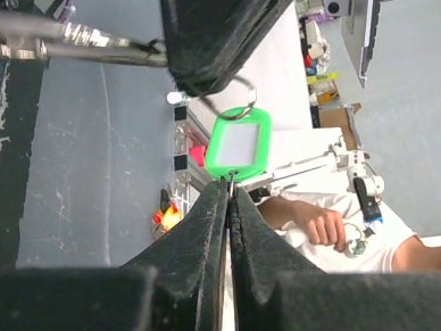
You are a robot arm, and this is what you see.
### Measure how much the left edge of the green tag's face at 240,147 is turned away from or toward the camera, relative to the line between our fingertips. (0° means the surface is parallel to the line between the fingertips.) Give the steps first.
Normal (right, down, forward): (-0.03, -0.73, -0.69)
Line between the fingertips: (1.00, 0.00, -0.03)
Result: away by 1°

